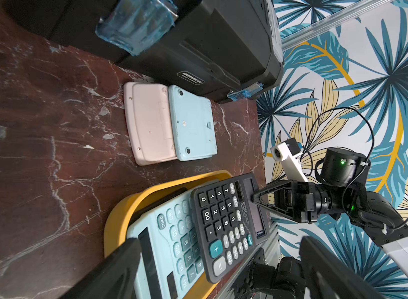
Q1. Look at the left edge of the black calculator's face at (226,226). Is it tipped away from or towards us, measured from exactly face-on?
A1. towards us

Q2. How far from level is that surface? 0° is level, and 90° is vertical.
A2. 16 deg

